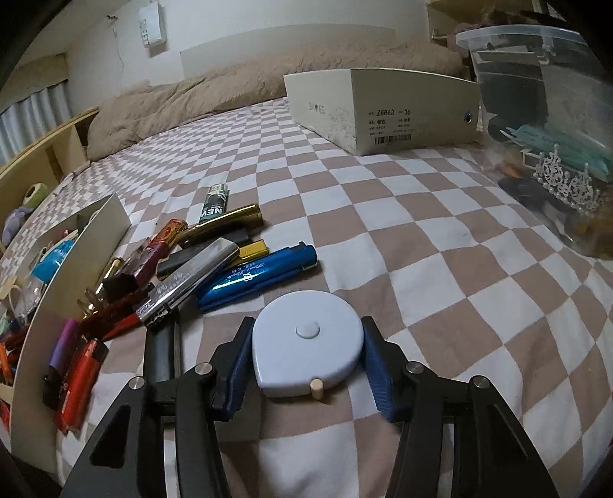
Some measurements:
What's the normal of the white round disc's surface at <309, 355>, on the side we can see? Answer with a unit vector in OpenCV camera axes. (-0.03, -0.77, -0.64)
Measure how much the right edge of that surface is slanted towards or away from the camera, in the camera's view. 2 degrees towards.
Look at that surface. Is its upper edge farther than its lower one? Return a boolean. True
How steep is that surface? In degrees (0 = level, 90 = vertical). 5 degrees.
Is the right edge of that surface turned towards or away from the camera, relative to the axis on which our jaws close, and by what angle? 2 degrees towards.
